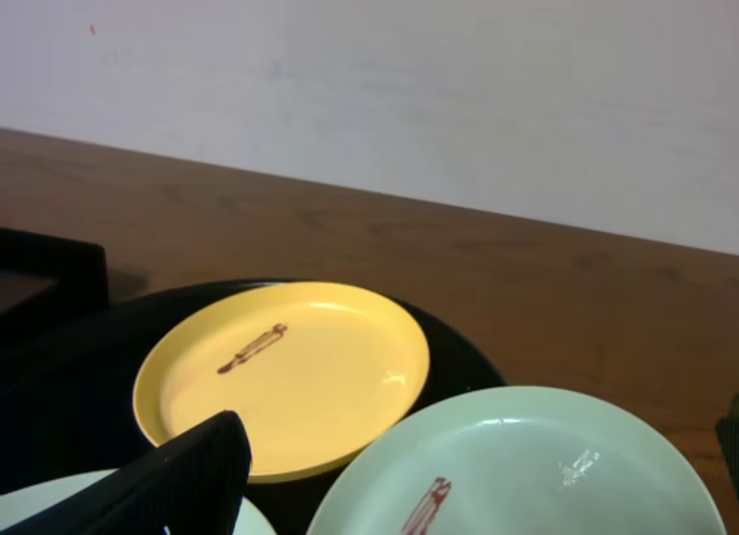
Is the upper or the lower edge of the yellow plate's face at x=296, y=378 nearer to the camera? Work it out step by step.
Normal (right, down, forward): x=0.01, y=-0.85, z=-0.53
Result: lower

